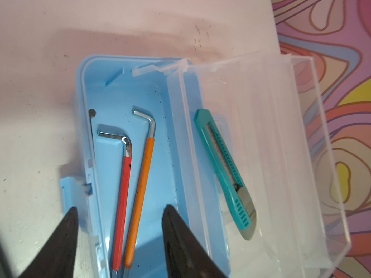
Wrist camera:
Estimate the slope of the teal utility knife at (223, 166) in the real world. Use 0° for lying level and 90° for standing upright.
0 degrees
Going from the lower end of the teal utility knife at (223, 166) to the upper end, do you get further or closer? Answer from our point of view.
closer
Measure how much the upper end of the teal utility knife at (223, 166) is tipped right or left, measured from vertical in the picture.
23 degrees left
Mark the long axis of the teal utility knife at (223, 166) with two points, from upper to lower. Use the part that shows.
(199, 109) and (254, 239)
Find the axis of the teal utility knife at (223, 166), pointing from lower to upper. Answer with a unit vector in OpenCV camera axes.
(-0.37, -0.87, -0.33)
